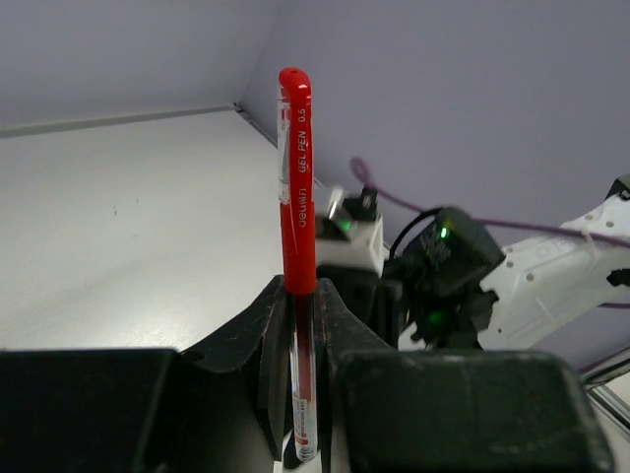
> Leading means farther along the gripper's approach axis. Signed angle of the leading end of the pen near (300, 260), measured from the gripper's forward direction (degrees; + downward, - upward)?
-66
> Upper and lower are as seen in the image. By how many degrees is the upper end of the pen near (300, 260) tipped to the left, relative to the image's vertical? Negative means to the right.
2
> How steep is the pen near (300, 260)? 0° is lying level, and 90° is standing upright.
57°
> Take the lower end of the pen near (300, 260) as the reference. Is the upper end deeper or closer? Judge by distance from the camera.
closer
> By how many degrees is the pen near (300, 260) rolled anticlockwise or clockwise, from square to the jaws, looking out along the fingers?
0°
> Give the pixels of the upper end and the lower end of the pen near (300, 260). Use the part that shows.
(293, 68) and (307, 460)
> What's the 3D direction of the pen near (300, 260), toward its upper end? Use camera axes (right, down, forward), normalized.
x=-0.01, y=-0.90, z=-0.43
